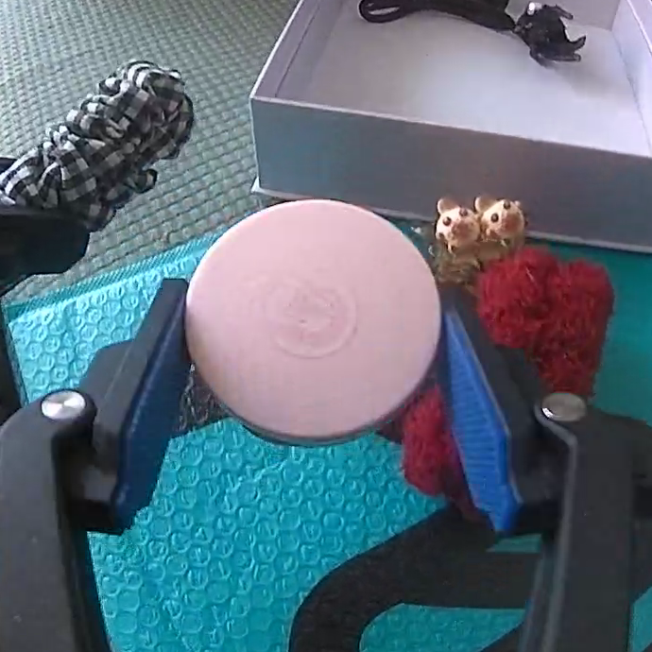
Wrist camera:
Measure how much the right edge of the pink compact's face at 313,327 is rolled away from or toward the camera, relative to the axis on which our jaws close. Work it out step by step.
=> Normal (right, down, forward): (-0.03, -0.28, -0.96)
Line between the fingertips: (1.00, 0.00, 0.03)
Result: 3° toward
